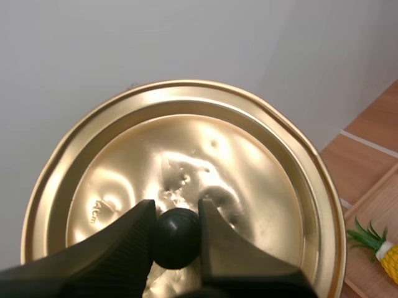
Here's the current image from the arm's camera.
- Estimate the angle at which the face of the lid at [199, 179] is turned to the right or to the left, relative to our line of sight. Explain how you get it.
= Normal (right, down, forward): [-0.08, -0.18, -0.98]
Result: 5° left.
